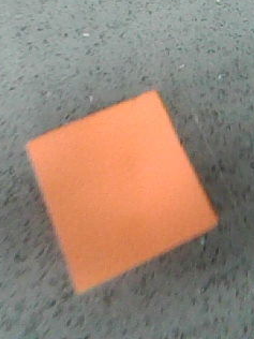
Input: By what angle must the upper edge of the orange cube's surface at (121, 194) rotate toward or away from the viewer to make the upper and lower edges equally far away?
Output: turn it 11 deg toward the viewer
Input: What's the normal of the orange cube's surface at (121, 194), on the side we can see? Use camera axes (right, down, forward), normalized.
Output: [0.06, -0.24, -0.97]
